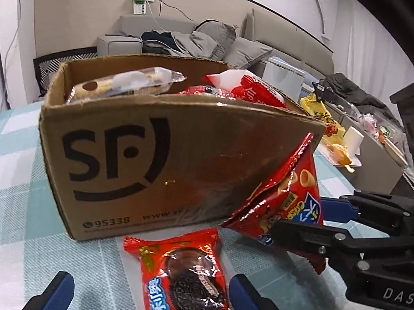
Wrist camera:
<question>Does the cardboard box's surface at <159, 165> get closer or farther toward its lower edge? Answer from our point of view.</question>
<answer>Farther</answer>
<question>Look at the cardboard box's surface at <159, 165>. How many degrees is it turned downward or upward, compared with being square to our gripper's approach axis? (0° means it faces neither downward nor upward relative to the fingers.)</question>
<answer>37 deg down</answer>
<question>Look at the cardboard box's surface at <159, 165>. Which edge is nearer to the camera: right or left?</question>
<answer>Left</answer>
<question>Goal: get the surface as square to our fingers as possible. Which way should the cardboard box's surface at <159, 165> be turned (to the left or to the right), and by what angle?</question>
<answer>Turn it 17 deg left</answer>
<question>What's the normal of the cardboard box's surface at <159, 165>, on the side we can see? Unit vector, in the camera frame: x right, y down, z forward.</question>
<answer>(0.41, 0.58, -0.70)</answer>
